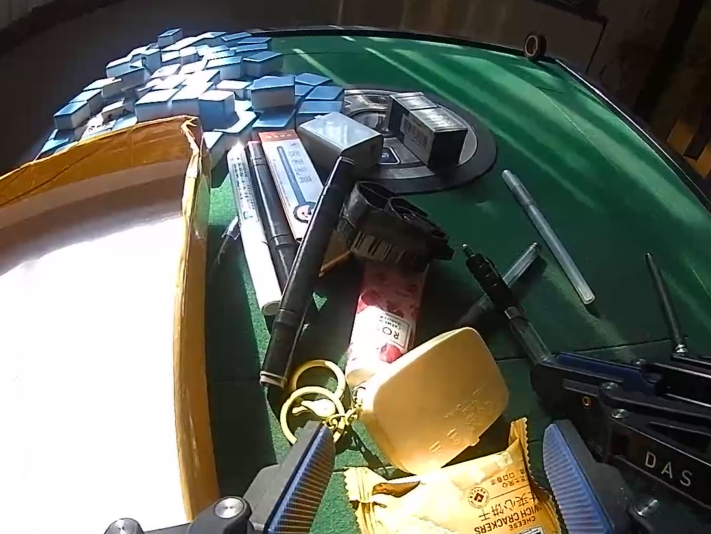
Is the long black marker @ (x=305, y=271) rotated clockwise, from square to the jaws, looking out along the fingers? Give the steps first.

Ends: upper (x=349, y=159); lower (x=269, y=387)
Axis, lower to upper (right, down, forward): (0.23, -0.82, 0.52)
Fingers: (0.19, -0.13, 0.97)
Result: yes

